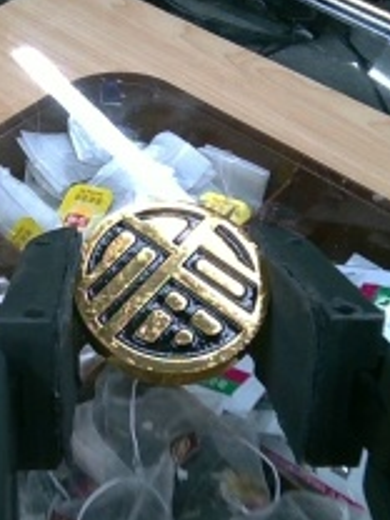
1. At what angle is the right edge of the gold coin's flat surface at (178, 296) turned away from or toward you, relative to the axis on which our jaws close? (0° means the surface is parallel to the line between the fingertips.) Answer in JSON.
{"direction": "toward", "degrees": 5}
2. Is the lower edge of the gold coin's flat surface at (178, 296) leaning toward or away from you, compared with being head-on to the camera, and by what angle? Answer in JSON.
{"direction": "toward", "degrees": 22}
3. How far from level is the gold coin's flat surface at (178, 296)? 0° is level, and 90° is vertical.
11 degrees
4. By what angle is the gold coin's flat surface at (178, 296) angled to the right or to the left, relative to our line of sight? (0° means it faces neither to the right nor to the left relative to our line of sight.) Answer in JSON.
{"direction": "right", "degrees": 1}
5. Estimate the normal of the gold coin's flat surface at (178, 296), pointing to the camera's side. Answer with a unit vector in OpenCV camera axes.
x=0.05, y=-0.44, z=-0.90
